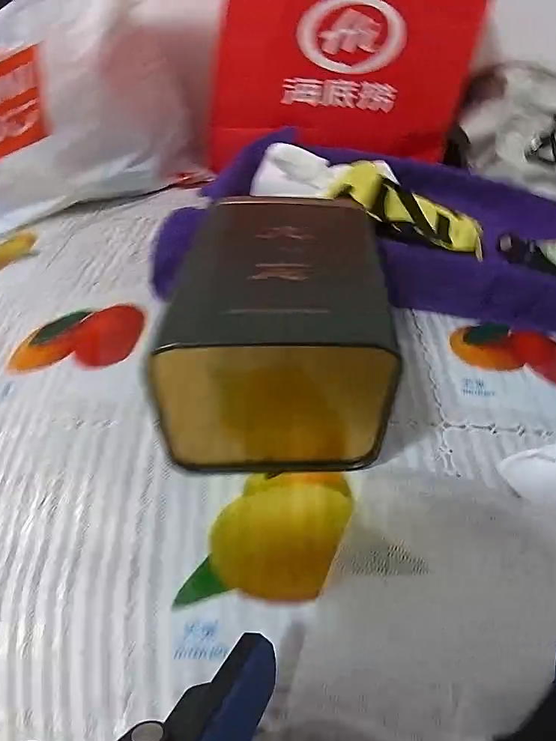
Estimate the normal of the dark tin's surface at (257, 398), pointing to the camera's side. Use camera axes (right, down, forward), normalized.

x=-0.01, y=0.67, z=-0.74

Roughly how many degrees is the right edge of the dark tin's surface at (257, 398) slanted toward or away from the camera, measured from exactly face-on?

Toward by 3°.

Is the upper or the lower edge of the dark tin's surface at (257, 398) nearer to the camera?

Upper.

